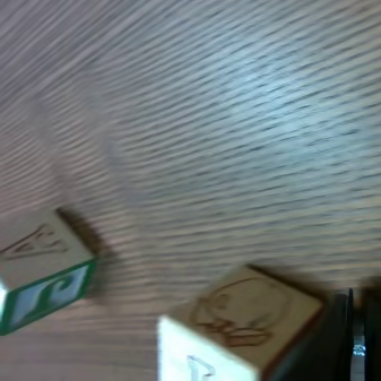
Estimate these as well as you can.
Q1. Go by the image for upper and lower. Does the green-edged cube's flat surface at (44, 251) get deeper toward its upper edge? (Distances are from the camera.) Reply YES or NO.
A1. YES

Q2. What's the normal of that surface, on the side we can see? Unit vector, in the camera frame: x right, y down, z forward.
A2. (0.29, -0.71, -0.65)

